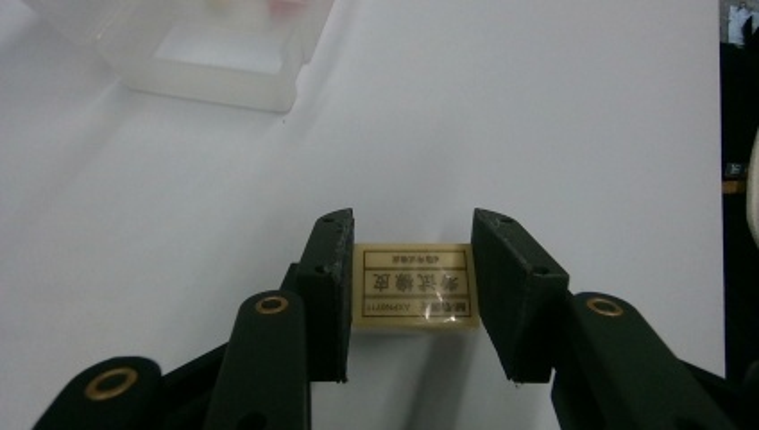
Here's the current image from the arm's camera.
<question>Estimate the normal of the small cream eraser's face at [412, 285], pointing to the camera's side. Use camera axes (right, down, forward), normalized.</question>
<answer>[0.03, -0.37, -0.93]</answer>
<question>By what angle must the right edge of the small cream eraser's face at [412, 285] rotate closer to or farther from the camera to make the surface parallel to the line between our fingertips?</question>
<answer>Turn it closer to the camera by 2°.</answer>
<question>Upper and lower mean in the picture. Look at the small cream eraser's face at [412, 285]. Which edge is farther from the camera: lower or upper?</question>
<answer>Upper.</answer>
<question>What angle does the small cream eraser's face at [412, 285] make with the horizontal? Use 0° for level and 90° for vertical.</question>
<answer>5°.</answer>
